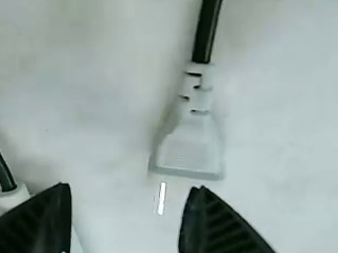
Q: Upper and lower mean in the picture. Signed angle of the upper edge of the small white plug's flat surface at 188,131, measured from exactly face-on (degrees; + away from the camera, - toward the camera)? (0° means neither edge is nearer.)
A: -30
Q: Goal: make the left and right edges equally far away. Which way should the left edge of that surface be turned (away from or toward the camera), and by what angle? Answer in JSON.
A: {"turn": "away", "degrees": 4}
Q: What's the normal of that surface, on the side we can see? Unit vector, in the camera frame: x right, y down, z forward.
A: [0.02, 0.49, -0.87]
